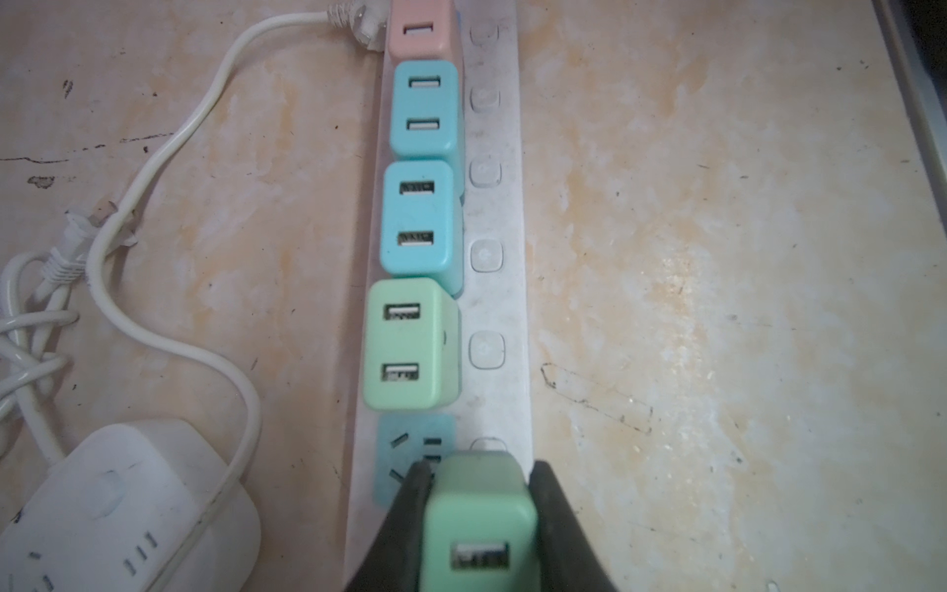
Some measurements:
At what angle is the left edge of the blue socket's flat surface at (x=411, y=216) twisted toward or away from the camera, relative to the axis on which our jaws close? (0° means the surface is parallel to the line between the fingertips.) Away by 1 degree
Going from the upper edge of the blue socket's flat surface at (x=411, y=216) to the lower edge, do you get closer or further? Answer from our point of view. Closer
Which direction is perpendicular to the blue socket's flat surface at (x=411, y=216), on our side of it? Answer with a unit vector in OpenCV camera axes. x=-0.04, y=-0.21, z=-0.98
